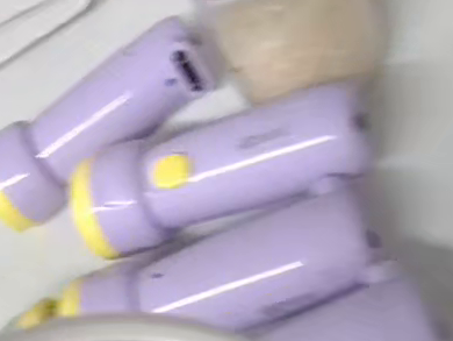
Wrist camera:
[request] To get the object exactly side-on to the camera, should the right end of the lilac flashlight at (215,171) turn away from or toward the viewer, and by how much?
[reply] Turn it 21 degrees away from the viewer
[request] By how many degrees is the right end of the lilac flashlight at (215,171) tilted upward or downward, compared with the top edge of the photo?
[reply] 19 degrees upward
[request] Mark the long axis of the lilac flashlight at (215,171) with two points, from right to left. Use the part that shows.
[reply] (365,120) and (74,220)
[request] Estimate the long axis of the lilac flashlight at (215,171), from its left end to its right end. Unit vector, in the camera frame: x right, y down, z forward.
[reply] x=0.90, y=-0.28, z=-0.33
